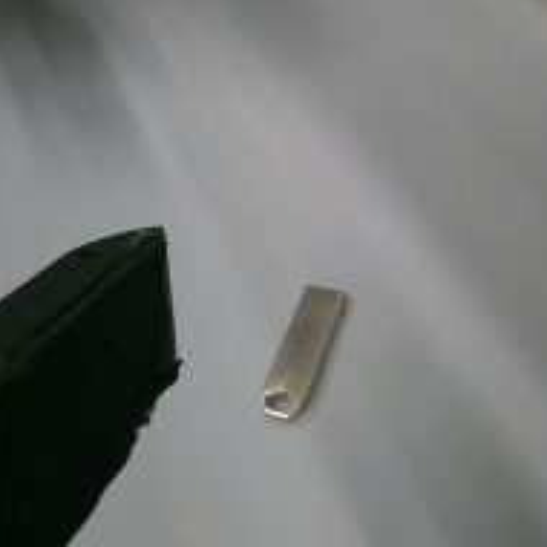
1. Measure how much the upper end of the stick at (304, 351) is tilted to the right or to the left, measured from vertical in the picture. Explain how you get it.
Ends: upper (330, 288); lower (276, 418)
Result: 22° right
